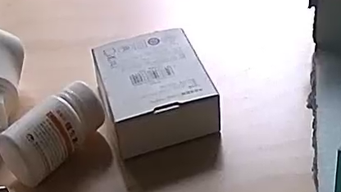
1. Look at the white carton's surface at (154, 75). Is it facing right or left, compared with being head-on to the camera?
left
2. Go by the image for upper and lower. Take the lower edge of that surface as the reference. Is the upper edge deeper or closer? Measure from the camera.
deeper
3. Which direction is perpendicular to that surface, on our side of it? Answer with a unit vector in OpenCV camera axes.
x=-0.09, y=-0.79, z=-0.61
